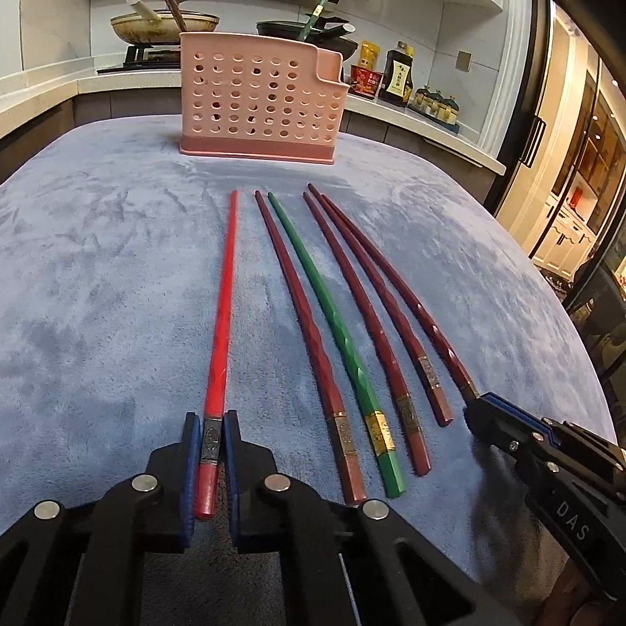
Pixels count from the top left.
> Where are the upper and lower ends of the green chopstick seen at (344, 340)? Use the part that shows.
(269, 193) and (398, 496)
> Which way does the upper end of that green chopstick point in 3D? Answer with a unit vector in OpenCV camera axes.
[-0.31, -0.73, 0.61]
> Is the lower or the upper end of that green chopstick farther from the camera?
upper
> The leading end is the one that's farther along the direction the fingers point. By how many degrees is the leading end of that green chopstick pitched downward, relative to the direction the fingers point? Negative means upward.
-36
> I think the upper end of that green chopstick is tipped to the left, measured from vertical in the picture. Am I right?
yes
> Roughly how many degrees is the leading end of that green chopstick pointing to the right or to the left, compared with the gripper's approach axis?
left by 8°
